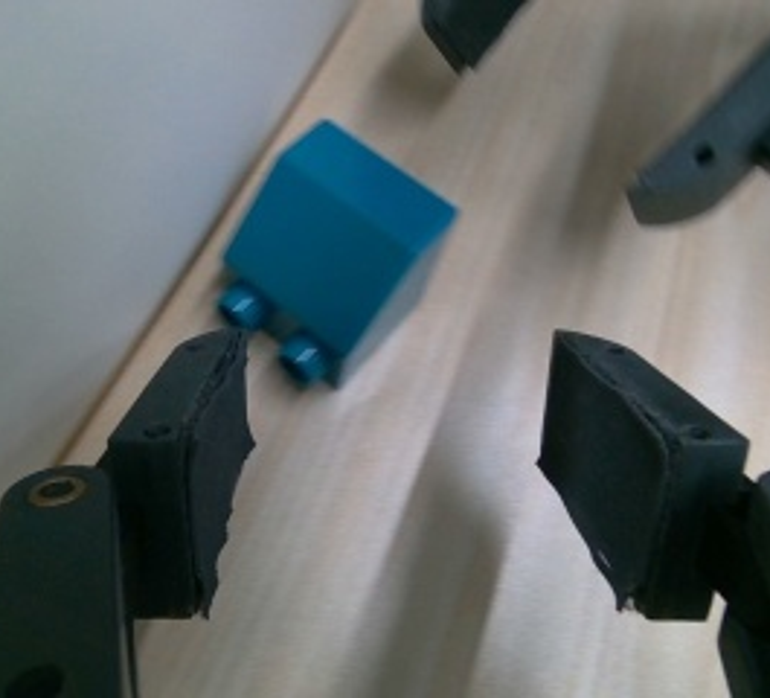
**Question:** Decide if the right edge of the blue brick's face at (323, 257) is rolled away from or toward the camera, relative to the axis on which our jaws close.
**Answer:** toward

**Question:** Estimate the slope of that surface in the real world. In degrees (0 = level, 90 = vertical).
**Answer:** 50 deg

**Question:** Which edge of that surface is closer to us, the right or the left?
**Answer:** right

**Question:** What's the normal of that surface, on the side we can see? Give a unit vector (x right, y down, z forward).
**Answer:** [-0.33, 0.24, -0.91]

